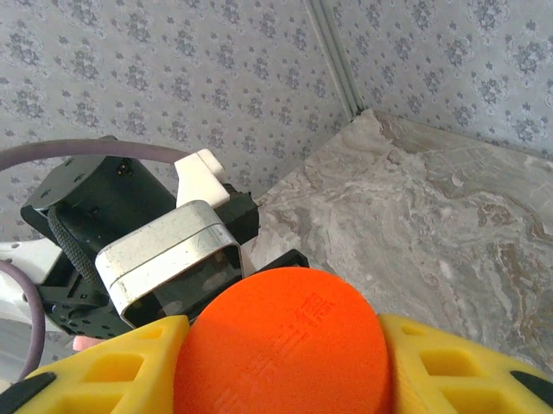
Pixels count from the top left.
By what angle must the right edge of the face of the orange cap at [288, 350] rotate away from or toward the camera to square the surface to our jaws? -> turn it 5° away from the camera
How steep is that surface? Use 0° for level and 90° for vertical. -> 20°
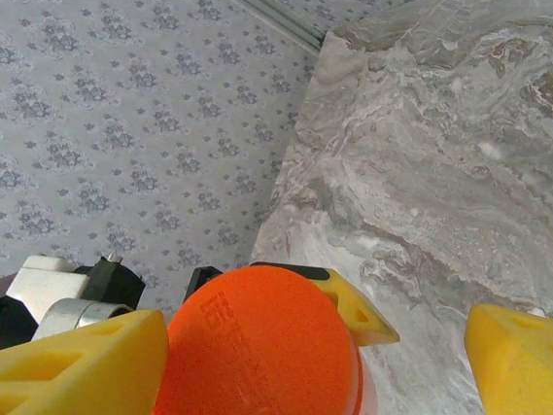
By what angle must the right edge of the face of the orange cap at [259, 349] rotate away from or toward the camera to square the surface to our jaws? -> turn it 7° away from the camera
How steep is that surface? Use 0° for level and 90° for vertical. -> 42°
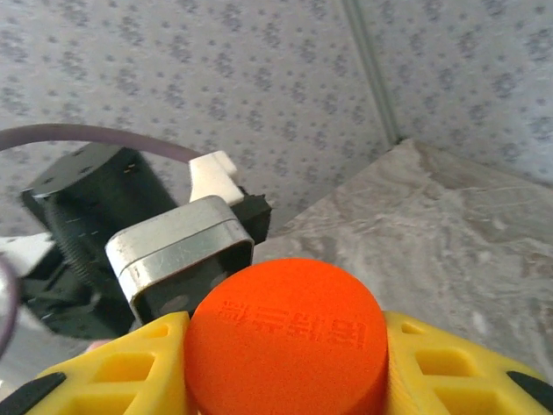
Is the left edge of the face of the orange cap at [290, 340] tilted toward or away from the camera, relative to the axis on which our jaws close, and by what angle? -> 1° away
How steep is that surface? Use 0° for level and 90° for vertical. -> 24°
